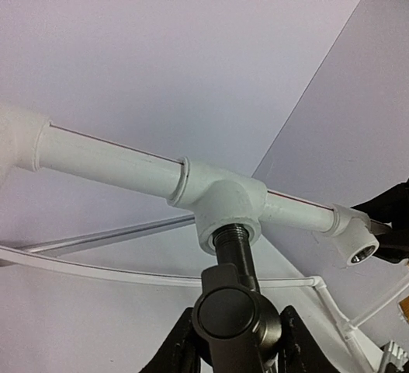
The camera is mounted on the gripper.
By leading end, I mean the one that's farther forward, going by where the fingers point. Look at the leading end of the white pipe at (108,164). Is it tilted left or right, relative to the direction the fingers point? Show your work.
Ends: right (178,182); left (38,145)
Axis, left to right (right, down, forward): (0.88, 0.22, 0.42)
Fingers: (0.13, -0.45, 0.89)
Result: right
